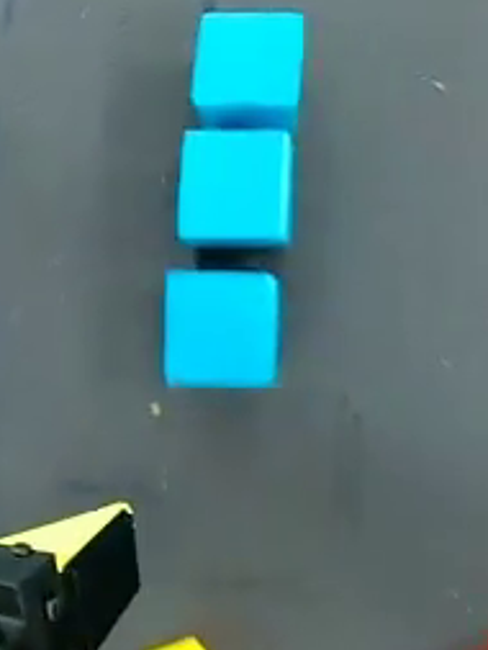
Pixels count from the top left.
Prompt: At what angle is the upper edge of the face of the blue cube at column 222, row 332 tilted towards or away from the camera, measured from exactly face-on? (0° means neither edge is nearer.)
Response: towards by 4°

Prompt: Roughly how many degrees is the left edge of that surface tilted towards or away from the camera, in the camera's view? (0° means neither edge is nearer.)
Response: away by 6°

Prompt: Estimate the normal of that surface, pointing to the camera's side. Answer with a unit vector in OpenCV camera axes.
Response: (-0.06, 0.05, -1.00)

